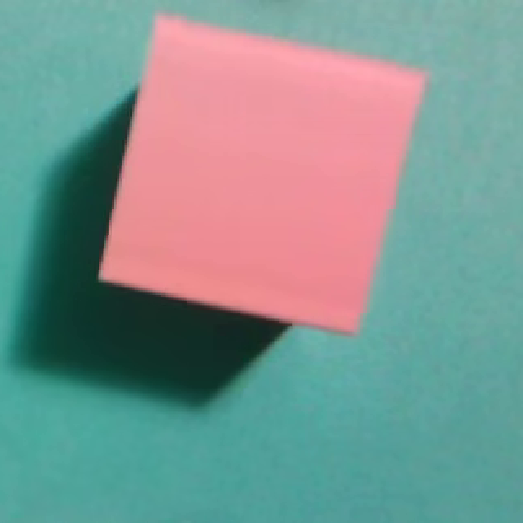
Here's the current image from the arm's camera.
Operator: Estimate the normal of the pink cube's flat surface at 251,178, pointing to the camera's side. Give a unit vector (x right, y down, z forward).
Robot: (0.16, 0.04, -0.99)
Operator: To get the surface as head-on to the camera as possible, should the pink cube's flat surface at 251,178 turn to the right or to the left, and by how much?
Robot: turn it to the left by 9°
